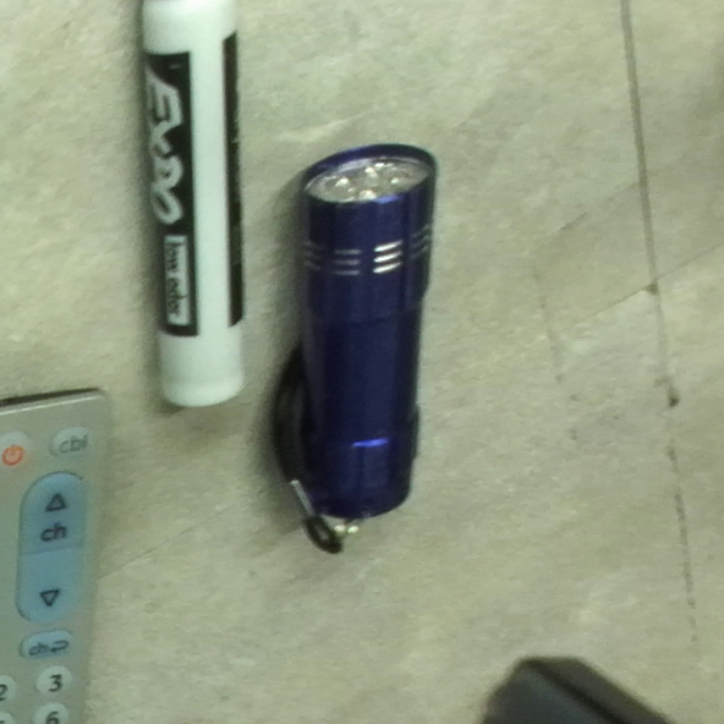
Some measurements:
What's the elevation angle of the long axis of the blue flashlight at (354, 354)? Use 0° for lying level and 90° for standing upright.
0 degrees

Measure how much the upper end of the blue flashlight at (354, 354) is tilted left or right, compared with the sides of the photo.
right by 2 degrees

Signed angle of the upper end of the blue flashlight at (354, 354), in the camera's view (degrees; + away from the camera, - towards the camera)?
-32

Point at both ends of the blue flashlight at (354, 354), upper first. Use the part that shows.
(360, 146) and (349, 550)

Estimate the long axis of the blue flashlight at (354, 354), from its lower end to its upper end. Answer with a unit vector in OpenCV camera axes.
x=-0.02, y=-0.85, z=-0.53

